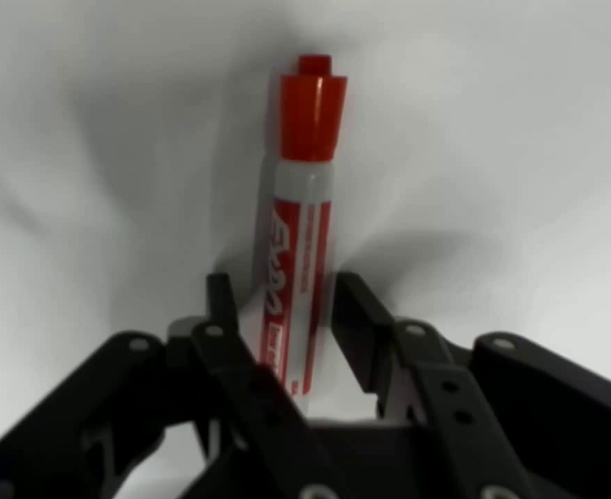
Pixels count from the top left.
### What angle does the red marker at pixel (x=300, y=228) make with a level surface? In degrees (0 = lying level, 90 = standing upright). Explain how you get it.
Ends: upper (x=316, y=55); lower (x=284, y=394)
Axis, lower to upper (right, down, forward): (0.09, -0.93, -0.36)
Up: (0.18, 0.35, -0.92)
Result: 2°

